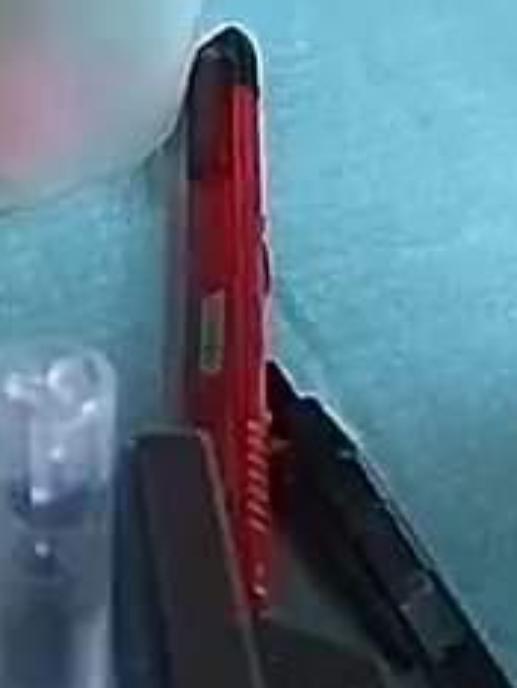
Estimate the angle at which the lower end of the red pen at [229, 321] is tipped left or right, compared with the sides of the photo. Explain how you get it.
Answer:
Ends: lower [245, 607]; upper [211, 34]
Result: 3° right
